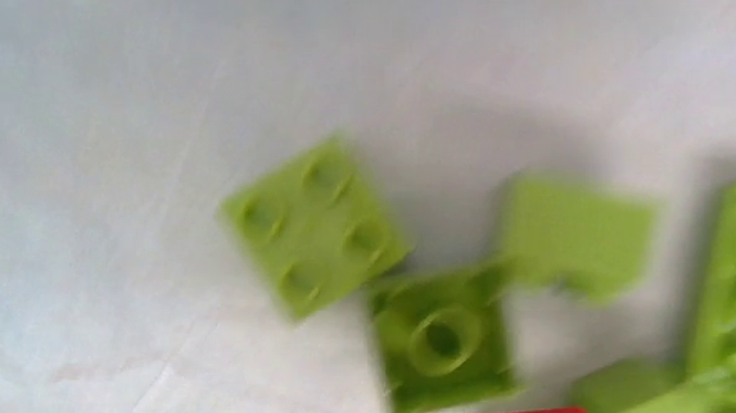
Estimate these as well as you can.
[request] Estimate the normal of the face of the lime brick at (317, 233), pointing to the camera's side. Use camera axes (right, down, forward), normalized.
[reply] x=-0.07, y=-0.03, z=-1.00
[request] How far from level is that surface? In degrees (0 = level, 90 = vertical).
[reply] 1 degree
